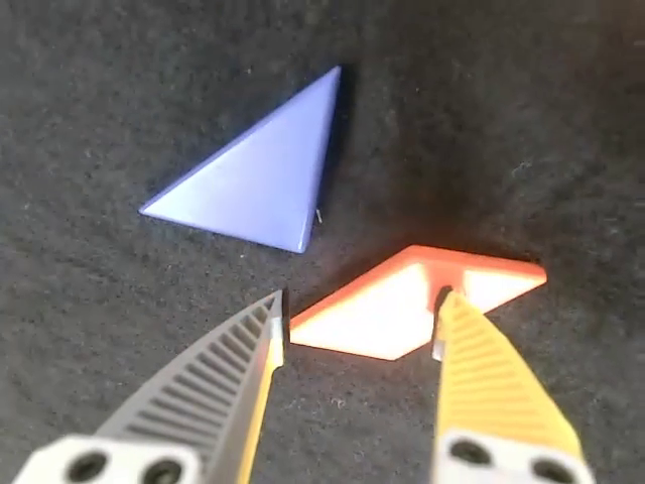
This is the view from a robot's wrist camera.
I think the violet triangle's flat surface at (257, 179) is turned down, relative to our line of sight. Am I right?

yes

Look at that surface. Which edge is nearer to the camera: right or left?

right

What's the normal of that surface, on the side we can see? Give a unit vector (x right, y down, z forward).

[-0.20, 0.40, -0.89]

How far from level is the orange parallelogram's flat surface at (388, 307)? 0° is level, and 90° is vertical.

8°

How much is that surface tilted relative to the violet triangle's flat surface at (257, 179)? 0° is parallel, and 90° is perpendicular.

8°

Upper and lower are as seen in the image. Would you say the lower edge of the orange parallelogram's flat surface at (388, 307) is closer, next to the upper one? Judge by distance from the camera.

no

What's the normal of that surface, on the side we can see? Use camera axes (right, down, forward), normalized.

[-0.11, 0.51, -0.85]

